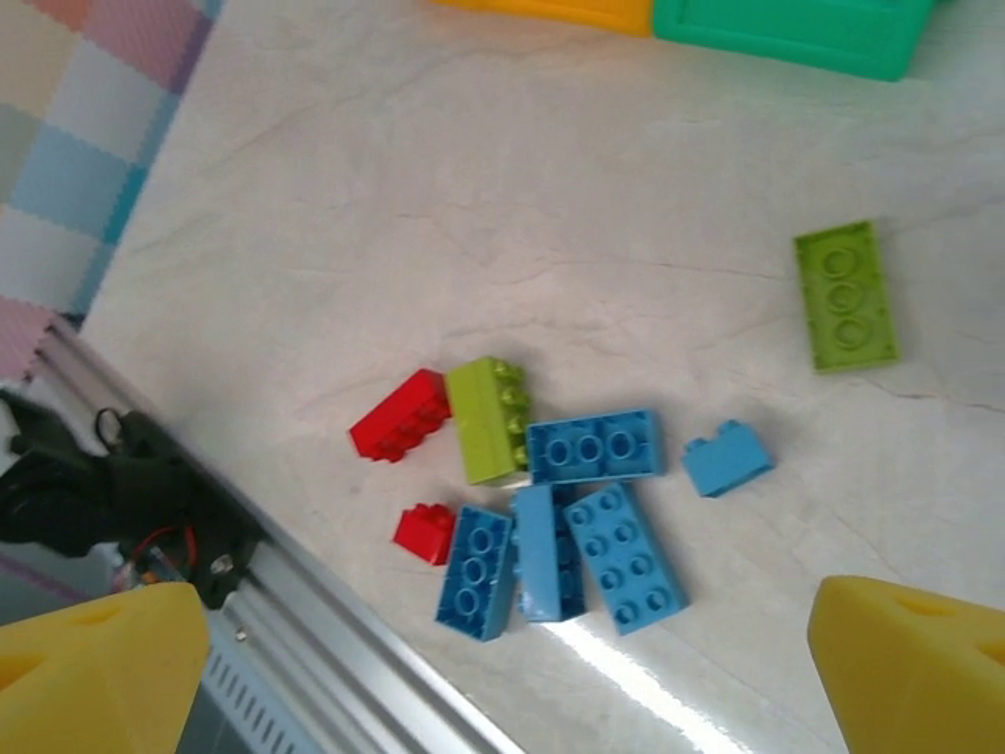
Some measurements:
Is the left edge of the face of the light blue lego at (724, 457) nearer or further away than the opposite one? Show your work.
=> Normal (right, down, forward): (-0.47, -0.17, -0.87)
Result: Further away.
